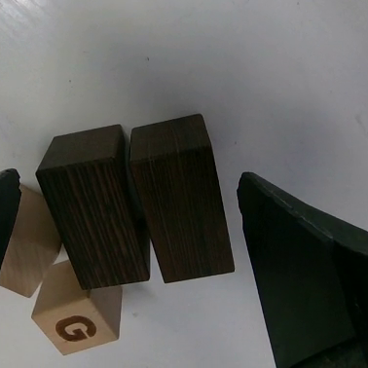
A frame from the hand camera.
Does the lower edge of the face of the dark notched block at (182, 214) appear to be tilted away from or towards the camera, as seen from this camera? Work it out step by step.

Normal (right, down, forward): [0.08, 0.54, -0.84]
Result: Away from the camera

